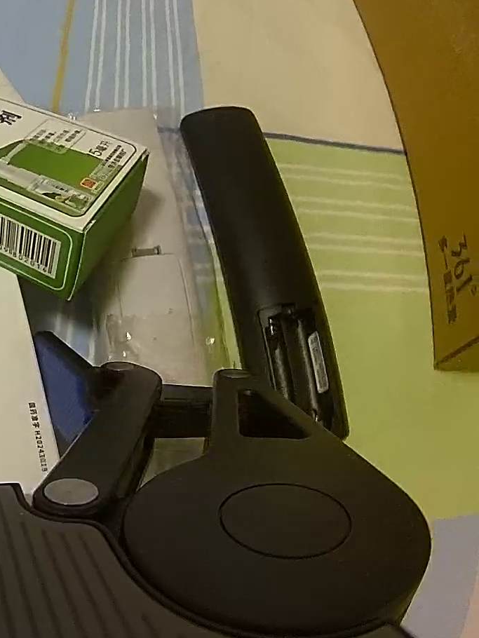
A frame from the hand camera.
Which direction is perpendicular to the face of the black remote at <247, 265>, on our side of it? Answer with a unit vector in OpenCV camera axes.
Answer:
[0.19, -0.32, -0.93]
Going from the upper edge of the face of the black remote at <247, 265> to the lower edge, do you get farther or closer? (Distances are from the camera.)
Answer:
closer
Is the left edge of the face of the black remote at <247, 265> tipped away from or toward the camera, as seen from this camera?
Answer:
toward
